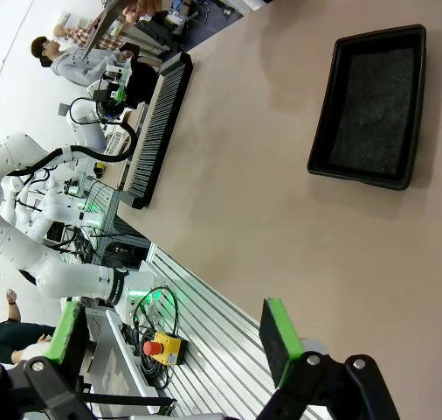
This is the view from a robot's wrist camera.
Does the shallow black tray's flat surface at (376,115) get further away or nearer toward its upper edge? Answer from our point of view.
further away
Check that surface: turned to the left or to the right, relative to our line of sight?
to the left
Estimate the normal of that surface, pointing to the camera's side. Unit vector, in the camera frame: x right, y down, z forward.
(-0.81, -0.26, -0.53)
